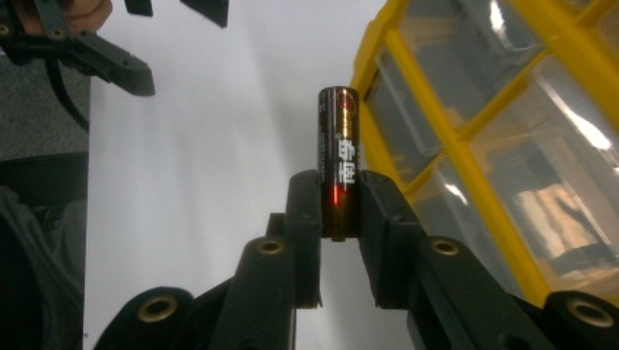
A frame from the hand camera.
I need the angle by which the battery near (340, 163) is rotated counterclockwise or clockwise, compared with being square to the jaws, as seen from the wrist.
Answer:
CW by 1°.
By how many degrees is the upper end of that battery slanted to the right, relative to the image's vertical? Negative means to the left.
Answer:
0
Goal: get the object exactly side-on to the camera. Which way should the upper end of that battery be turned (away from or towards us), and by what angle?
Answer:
Turn it towards us by 13°.
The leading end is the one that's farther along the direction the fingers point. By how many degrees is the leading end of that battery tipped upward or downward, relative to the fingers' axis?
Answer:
Up by 62°.
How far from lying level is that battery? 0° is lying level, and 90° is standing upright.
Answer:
17°.
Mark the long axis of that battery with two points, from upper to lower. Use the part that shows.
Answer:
(340, 86) and (340, 240)
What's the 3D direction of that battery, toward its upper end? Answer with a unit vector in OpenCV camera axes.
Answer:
[0.02, -0.98, 0.17]
